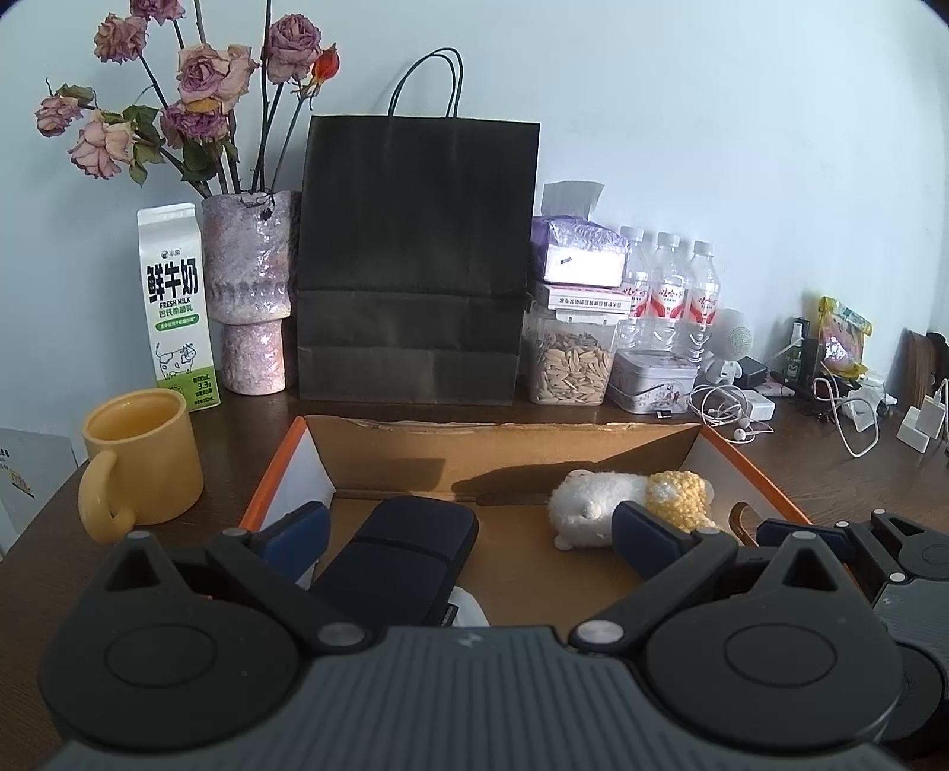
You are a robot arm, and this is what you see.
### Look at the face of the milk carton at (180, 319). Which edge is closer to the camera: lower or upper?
The upper edge.

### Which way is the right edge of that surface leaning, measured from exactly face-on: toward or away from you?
Away from me.

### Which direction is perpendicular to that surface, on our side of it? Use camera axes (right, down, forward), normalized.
[0.71, 0.30, -0.64]

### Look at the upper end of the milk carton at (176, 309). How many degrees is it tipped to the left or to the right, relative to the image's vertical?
To the left by 7°.

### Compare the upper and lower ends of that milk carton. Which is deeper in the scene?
The lower end.

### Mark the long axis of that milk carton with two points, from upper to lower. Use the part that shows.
(168, 204) and (195, 412)

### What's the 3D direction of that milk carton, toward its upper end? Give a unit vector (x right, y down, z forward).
[0.02, -0.93, -0.37]

